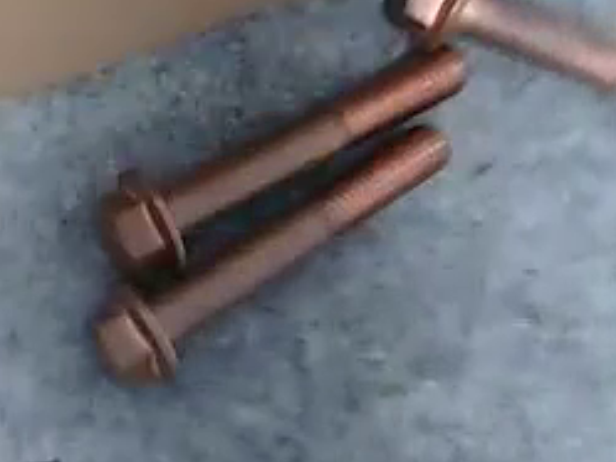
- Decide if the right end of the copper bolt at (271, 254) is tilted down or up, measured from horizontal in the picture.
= up
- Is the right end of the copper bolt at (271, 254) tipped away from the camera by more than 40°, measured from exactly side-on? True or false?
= false
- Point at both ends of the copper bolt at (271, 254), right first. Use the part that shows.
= (447, 140) and (104, 362)
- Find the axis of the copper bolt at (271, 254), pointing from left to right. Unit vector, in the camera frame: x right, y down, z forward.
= x=0.76, y=-0.50, z=0.41
